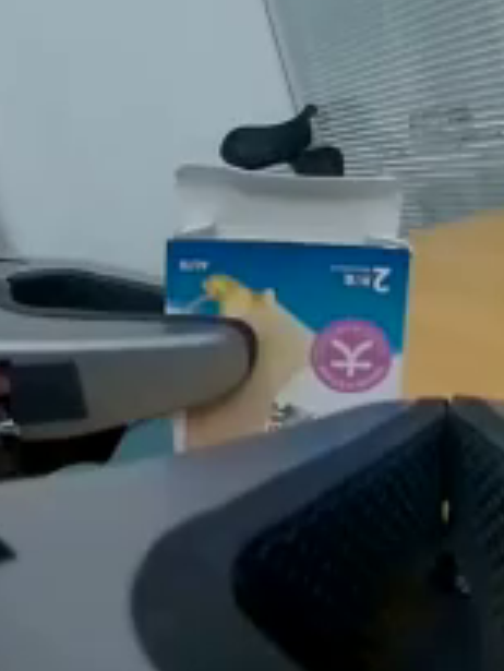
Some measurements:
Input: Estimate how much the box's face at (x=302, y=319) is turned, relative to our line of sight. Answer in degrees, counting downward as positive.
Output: 21
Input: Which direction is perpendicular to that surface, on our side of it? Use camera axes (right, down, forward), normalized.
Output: (-0.10, 0.38, -0.92)
